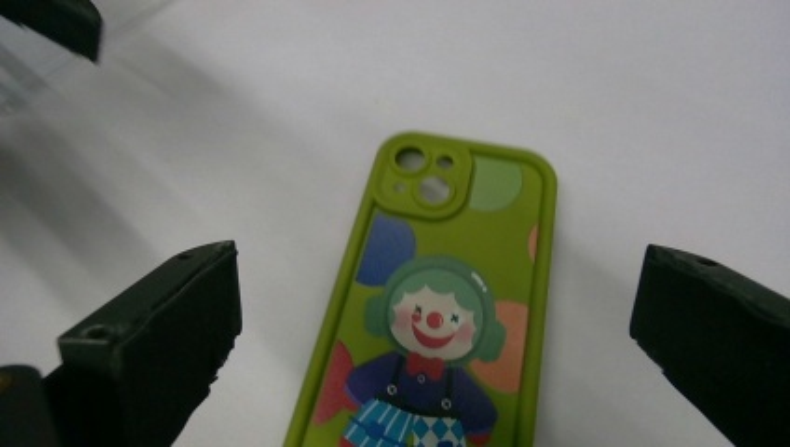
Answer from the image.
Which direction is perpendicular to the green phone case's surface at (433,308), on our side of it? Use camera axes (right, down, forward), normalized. x=-0.08, y=-0.43, z=-0.90
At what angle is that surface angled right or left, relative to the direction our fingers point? Left by 7°
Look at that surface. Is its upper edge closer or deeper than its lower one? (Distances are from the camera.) Deeper
